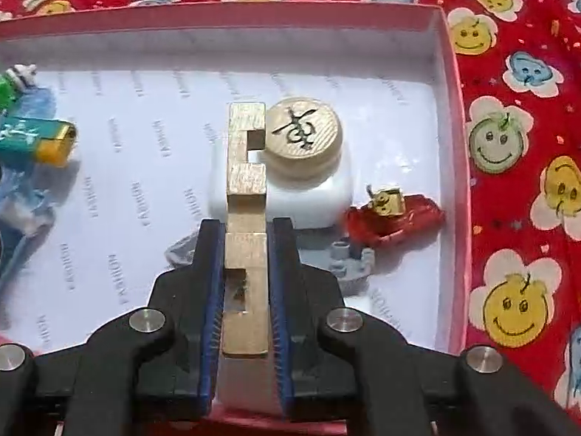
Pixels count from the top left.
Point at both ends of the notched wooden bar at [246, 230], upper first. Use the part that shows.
[245, 102] and [247, 357]

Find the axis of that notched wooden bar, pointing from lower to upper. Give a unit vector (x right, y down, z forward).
x=-0.06, y=-0.88, z=0.48

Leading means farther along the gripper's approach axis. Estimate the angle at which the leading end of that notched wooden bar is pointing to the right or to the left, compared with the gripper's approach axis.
1° left.

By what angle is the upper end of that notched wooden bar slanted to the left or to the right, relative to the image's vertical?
1° left.

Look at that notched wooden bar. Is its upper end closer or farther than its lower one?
Farther.

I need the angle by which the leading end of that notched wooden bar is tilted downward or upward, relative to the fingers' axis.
34° up.

